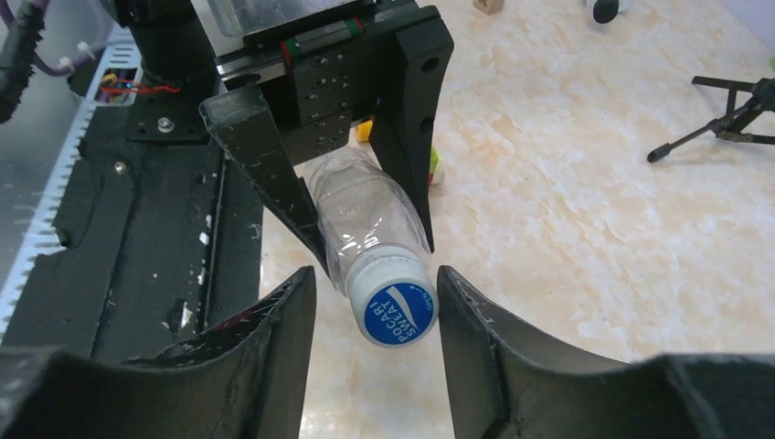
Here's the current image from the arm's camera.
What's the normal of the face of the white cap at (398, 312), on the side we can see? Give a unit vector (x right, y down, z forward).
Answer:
[0.20, 0.36, -0.91]
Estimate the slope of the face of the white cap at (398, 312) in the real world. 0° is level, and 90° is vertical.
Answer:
54°
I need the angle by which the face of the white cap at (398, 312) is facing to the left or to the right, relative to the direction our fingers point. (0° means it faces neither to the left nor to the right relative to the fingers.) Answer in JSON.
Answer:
{"direction": "right", "degrees": 12}
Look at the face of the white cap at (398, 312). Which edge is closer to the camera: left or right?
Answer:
the left edge
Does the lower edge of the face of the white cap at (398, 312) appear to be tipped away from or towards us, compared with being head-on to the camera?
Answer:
away
